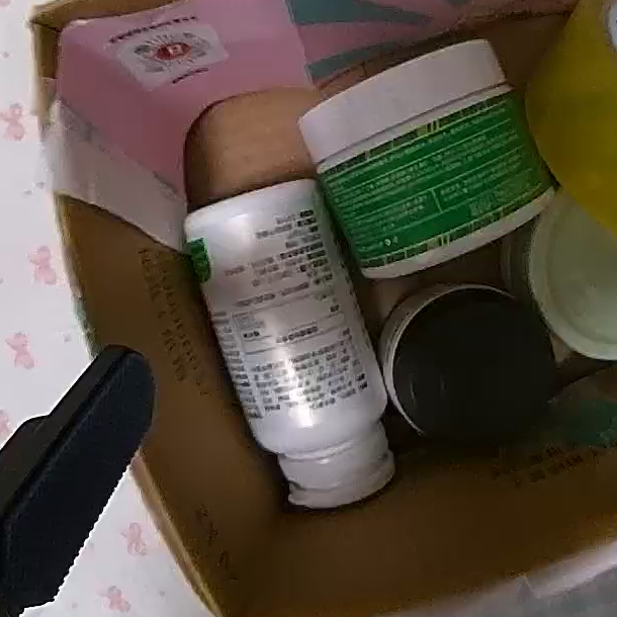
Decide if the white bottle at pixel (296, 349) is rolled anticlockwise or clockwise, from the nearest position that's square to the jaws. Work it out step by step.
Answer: Ends: upper (253, 189); lower (347, 505)
Axis, lower to upper (right, down, forward): [-0.26, -0.95, -0.16]
Fingers: [0.15, -0.45, 0.88]
Result: Anticlockwise.
